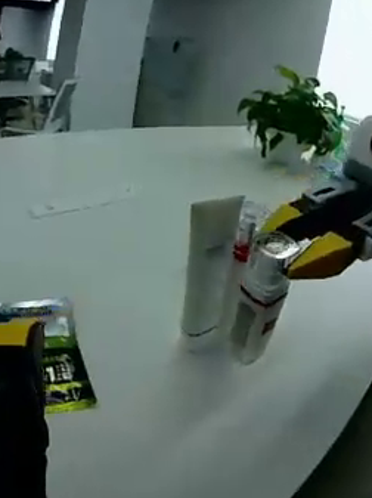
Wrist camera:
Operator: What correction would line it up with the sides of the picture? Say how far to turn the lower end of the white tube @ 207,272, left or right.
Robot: turn it 7° right
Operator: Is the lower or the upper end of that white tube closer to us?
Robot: the upper end
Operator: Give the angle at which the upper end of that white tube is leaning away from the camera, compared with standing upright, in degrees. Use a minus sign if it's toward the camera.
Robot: 1
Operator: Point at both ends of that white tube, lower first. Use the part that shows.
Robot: 198,350 and 217,193
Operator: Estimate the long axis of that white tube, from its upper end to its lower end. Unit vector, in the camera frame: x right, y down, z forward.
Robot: [-0.07, 0.85, 0.52]
